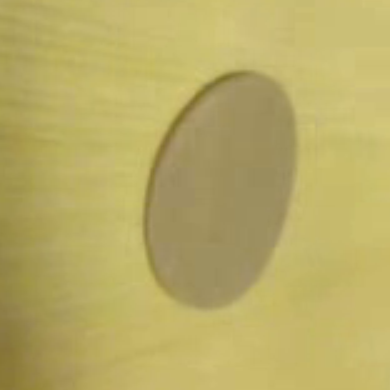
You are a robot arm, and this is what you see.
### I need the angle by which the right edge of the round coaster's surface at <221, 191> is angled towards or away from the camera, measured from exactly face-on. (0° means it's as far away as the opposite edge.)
away by 55°

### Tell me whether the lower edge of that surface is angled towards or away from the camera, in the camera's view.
away

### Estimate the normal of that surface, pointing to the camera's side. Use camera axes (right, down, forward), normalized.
[0.78, 0.23, -0.59]

